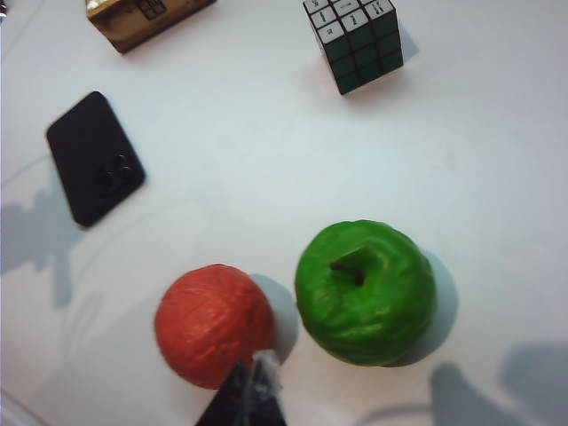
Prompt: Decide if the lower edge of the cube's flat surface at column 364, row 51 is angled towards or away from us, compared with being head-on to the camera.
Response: Away

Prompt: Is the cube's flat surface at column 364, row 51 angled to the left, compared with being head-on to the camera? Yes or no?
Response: No

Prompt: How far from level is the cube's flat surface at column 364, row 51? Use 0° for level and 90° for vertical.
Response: 89°

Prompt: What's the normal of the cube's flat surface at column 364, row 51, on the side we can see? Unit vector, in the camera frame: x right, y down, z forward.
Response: x=0.28, y=0.81, z=-0.52

